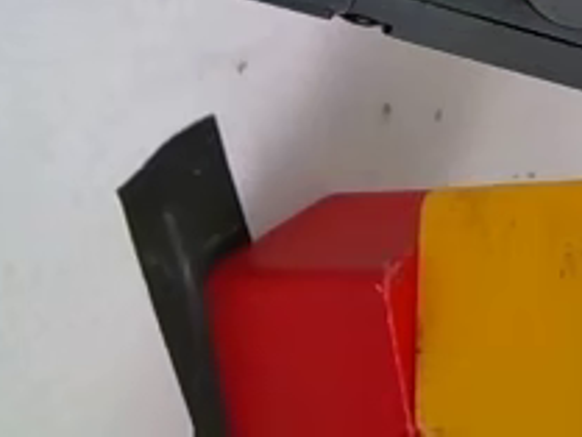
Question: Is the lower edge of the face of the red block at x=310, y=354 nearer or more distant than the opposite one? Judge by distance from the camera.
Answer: More distant

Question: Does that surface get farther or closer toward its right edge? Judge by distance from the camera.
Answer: Closer

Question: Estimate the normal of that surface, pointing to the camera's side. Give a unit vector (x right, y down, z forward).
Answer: (-0.55, 0.38, -0.75)

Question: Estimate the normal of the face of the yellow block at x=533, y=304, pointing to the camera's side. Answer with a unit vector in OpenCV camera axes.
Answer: (-0.61, 0.08, -0.79)

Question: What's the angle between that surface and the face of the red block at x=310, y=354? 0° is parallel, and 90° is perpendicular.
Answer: 18 deg

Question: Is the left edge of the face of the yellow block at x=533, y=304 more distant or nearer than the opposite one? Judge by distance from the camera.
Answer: More distant

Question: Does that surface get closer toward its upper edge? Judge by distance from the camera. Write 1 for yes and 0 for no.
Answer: 1

